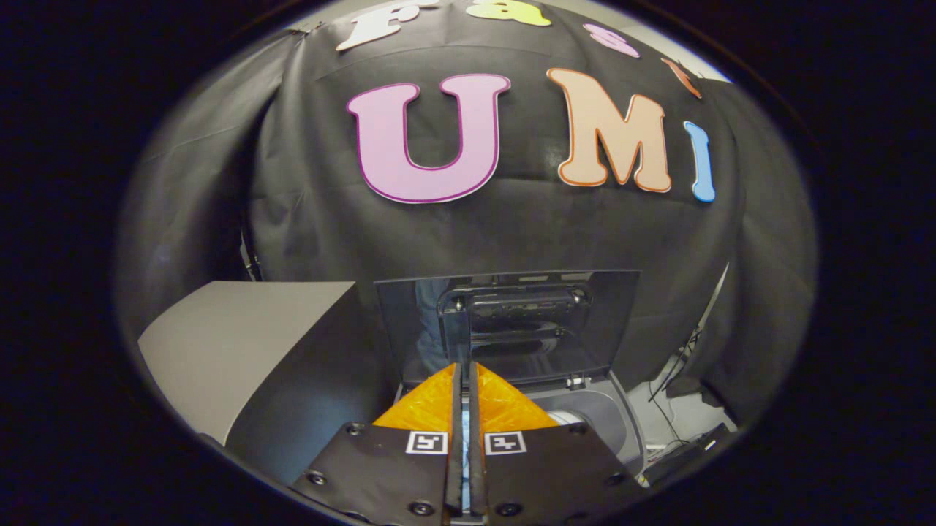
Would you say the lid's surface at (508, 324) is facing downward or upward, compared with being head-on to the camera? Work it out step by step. Normal (right, down, forward): [-0.02, 0.32, -0.95]
Result: down
